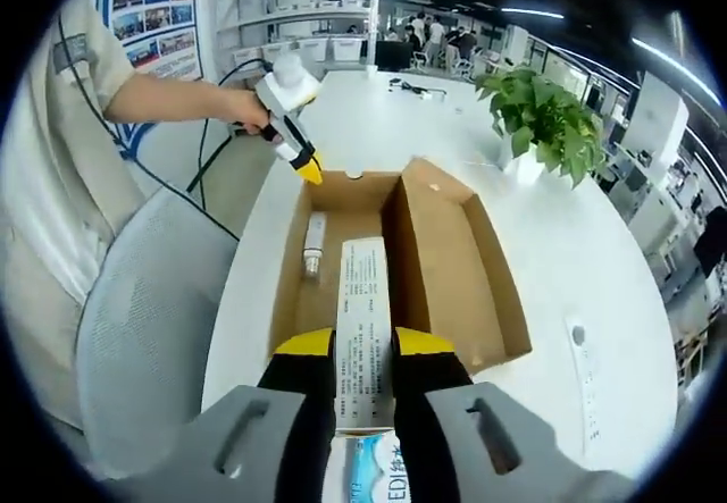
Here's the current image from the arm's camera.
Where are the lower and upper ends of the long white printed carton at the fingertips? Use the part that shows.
(366,433) and (362,237)
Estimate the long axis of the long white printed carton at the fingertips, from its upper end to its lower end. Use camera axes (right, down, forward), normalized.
(0.02, 0.77, -0.64)
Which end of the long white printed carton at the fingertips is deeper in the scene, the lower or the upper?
upper
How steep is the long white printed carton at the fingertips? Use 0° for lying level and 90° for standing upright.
3°
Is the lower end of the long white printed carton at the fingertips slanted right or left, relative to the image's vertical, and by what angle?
1° right
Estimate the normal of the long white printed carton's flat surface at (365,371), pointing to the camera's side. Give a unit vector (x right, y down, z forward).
(-0.07, -0.67, -0.74)
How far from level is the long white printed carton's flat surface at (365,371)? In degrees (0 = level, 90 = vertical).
8°
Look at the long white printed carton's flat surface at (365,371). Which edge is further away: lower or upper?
upper
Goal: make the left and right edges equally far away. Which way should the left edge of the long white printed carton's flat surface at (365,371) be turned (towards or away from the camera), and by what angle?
turn it 4° towards the camera
